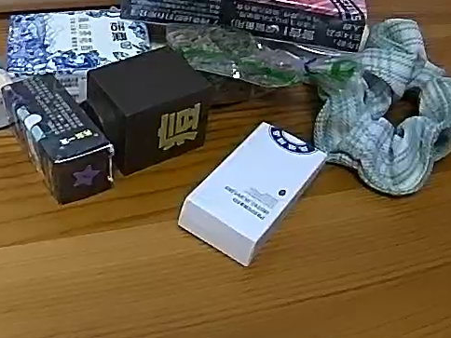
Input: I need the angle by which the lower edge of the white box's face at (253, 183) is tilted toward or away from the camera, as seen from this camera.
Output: Toward the camera by 45°.
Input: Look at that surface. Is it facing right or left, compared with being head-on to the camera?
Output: Right.
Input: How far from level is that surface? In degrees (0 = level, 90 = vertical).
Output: 2°.
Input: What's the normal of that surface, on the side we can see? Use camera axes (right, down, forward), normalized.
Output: (0.18, -0.71, -0.68)
